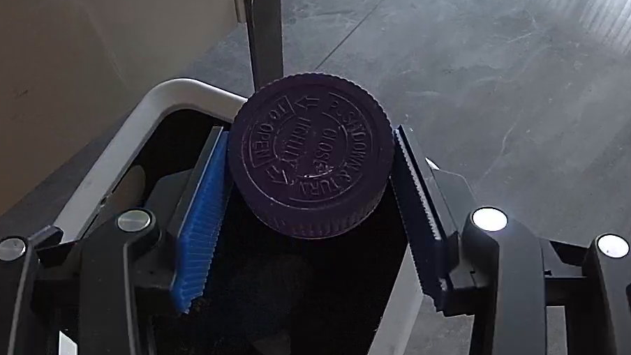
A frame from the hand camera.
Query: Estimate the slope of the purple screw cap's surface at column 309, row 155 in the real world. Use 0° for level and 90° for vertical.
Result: 12 degrees.
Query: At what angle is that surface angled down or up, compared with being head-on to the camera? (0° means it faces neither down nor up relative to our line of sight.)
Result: 17 degrees up.
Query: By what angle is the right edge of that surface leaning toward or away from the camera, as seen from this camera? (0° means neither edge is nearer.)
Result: 3 degrees toward.
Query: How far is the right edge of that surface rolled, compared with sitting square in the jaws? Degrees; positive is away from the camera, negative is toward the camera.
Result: -3
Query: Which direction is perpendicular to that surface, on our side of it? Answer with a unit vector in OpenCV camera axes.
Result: (-0.04, -0.25, -0.97)
